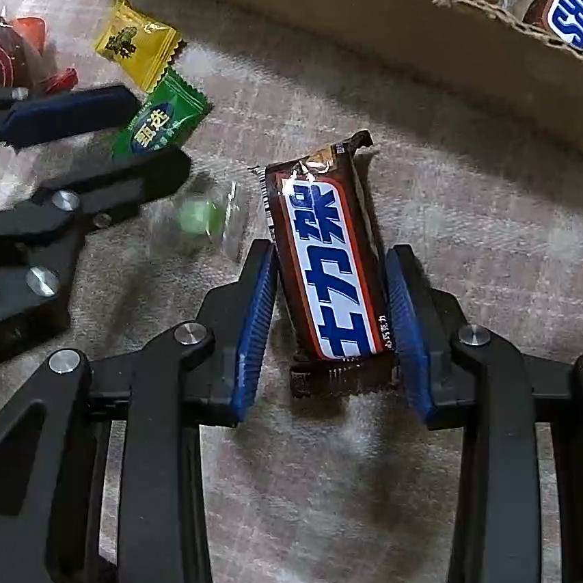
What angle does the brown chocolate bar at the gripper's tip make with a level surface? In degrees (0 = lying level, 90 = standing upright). 0 degrees.
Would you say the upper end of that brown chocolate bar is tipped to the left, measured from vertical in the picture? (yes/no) Yes.
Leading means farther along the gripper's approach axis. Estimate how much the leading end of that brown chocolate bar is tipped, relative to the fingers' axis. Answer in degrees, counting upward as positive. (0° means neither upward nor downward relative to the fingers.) 58
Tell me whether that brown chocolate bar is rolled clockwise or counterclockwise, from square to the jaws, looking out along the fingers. CCW.
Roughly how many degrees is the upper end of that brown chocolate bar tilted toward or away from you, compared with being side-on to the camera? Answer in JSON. {"direction": "none", "degrees": 0}
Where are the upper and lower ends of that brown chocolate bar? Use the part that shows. (302, 140) and (354, 393)
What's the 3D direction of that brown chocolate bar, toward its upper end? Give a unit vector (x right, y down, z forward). x=-0.19, y=-0.98, z=-0.03
